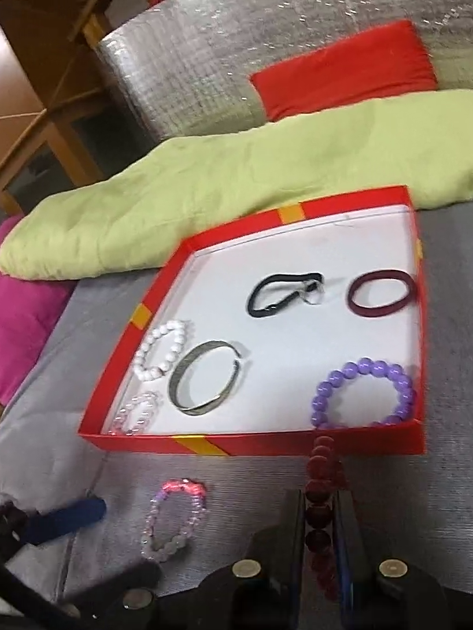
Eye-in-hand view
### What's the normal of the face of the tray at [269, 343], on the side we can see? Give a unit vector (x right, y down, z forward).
[-0.48, -0.70, -0.54]

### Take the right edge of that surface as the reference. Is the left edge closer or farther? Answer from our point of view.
Farther

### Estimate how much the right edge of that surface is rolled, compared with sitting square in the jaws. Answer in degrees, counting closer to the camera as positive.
20

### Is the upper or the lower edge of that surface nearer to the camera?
Lower

